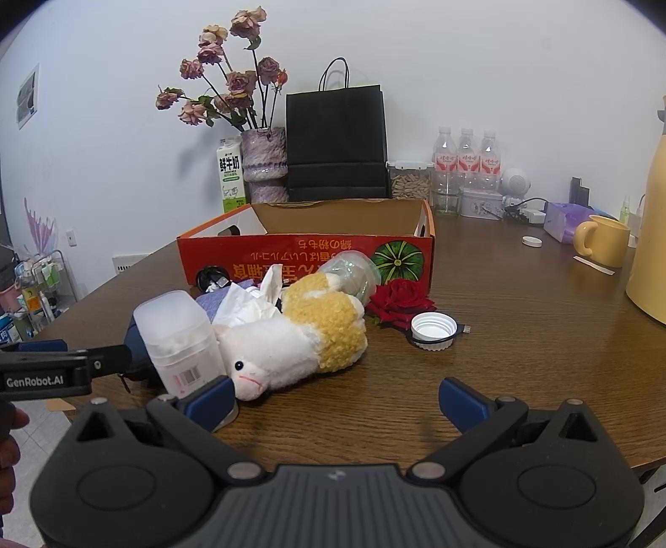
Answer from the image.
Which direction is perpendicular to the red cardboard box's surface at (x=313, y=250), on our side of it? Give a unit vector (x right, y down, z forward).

(-0.25, 0.39, -0.89)

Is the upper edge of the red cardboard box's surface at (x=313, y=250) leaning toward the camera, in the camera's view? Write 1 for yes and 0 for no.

1

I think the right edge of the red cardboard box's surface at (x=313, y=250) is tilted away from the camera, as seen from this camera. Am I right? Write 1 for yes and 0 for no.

0

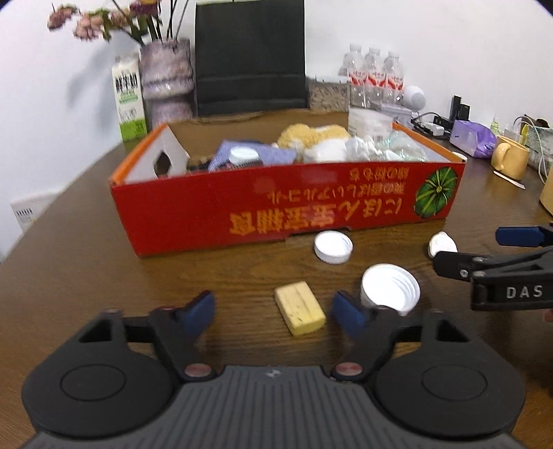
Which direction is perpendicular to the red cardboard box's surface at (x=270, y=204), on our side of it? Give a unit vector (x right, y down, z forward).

(0.20, 0.61, -0.77)

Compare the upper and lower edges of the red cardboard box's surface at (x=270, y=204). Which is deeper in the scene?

the lower edge

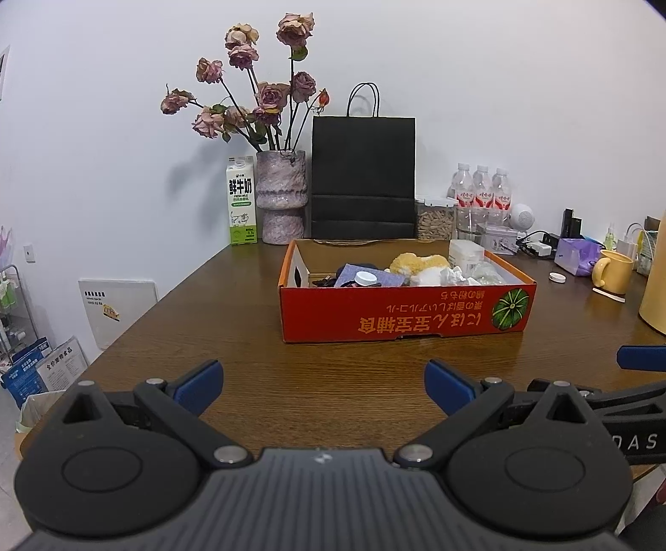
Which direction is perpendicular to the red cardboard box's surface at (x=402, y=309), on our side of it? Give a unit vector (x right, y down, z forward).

(0.05, 0.40, -0.92)

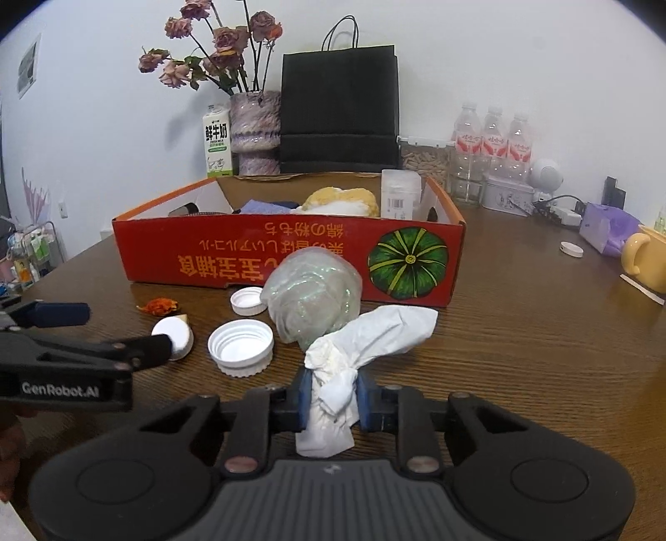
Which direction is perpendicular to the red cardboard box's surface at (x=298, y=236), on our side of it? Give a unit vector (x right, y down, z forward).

(-0.17, 0.48, -0.86)

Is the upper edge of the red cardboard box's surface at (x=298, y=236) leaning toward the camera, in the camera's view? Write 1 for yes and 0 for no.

1

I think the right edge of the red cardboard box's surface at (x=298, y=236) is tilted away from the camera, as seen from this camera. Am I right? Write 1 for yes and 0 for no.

0

